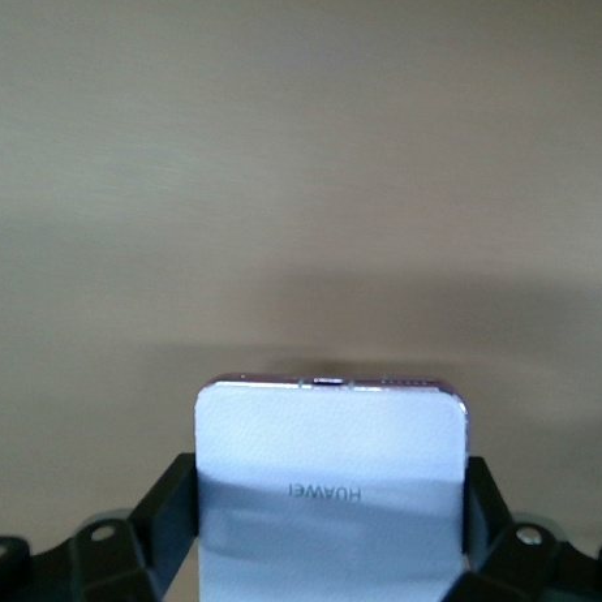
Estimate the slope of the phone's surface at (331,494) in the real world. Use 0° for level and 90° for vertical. 6 degrees
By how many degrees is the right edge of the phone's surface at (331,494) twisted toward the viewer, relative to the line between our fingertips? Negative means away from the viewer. 3
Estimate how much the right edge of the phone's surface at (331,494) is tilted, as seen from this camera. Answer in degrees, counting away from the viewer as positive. -8
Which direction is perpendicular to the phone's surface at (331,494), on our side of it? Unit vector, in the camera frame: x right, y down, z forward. (-0.18, 0.04, -0.98)
